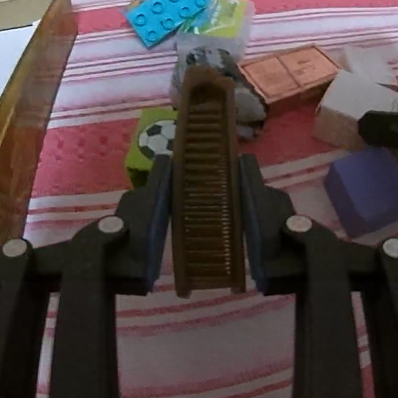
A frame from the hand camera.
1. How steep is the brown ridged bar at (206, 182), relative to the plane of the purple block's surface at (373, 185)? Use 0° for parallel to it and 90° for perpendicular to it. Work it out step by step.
Ends: upper (203, 66); lower (210, 296)
Axis, lower to upper (right, down, forward): (-0.02, -0.93, 0.36)
Other normal: (-0.01, -0.49, -0.87)
Result: 8 degrees
